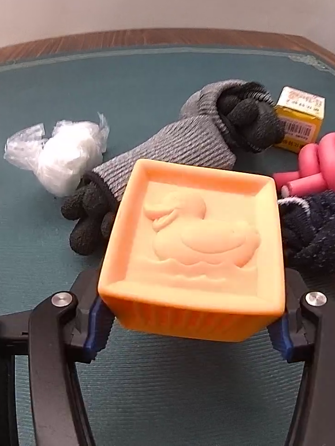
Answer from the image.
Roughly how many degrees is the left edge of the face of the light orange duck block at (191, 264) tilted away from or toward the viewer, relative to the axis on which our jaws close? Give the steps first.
Normal (right, down, forward): [0.01, -0.51, -0.86]
Line between the fingertips: [1.00, 0.01, -0.06]
Result: 3° toward the viewer
